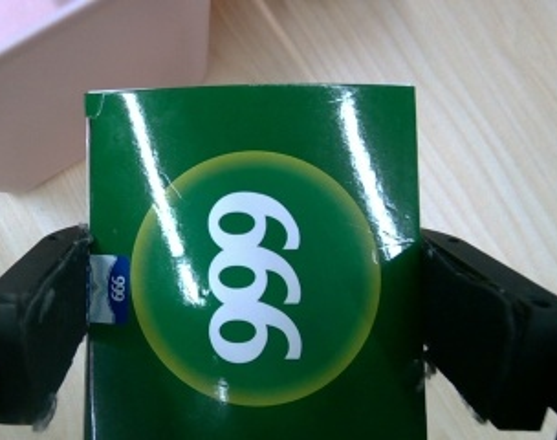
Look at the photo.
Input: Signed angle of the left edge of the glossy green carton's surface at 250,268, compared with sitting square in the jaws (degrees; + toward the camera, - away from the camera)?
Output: -3
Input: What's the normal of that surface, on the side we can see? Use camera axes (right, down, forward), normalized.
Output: (0.13, -0.03, -0.99)
